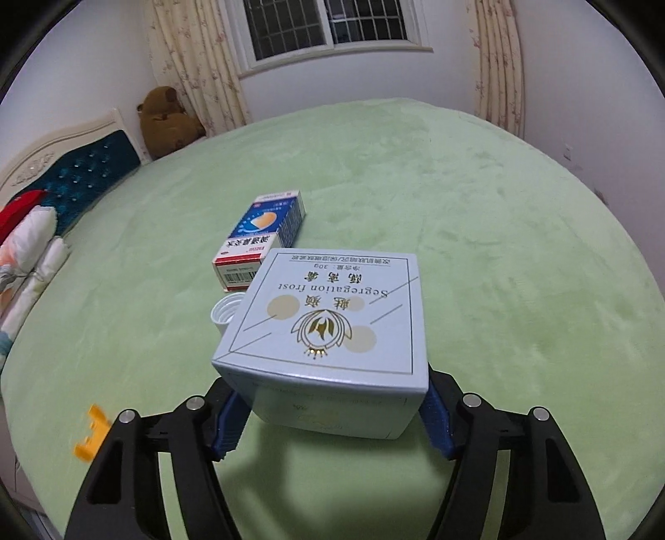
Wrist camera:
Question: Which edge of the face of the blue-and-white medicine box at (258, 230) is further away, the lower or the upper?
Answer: Upper

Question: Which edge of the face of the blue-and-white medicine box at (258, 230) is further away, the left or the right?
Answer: Left

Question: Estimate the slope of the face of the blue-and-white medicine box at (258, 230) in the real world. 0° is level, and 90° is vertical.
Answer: 2°

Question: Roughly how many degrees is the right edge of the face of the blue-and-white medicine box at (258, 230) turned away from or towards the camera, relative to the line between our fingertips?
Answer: 9° towards

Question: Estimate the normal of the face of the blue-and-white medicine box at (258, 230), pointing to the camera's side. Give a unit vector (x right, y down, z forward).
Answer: (-0.16, -0.74, -0.65)

